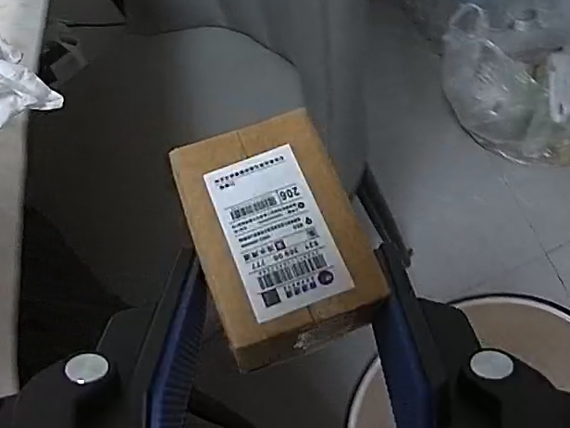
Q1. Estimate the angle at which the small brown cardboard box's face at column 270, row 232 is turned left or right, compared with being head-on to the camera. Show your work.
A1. Normal (right, down, forward): (-0.04, -0.39, -0.92)
Result: 4 degrees left

